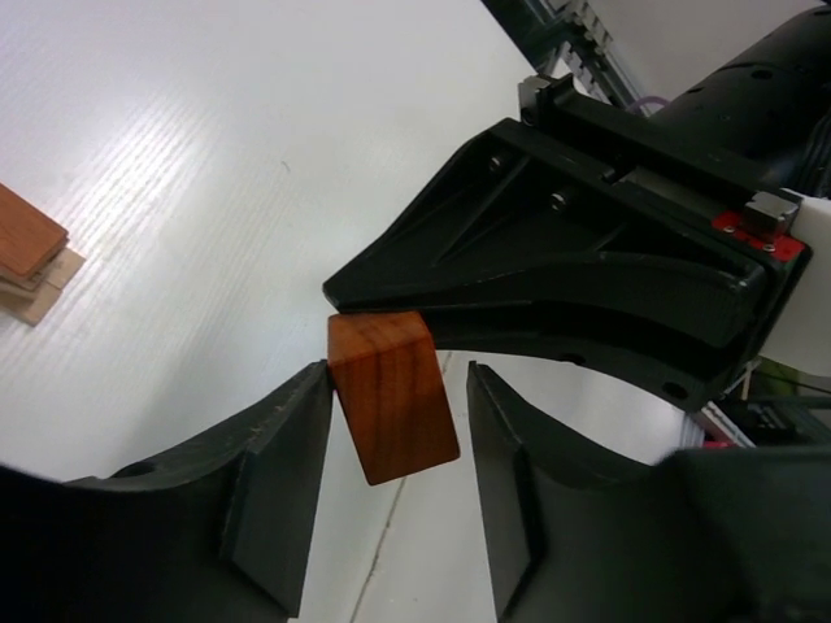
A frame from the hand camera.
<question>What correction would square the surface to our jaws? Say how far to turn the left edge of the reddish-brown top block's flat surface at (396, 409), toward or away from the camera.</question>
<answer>turn it away from the camera by 2°</answer>
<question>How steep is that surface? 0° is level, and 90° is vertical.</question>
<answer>42°</answer>
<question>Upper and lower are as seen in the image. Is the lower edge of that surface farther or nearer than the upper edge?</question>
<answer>farther</answer>
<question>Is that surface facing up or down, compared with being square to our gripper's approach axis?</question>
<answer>up</answer>
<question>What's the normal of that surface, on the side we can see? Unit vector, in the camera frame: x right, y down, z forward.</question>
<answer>x=0.04, y=0.26, z=-0.97</answer>
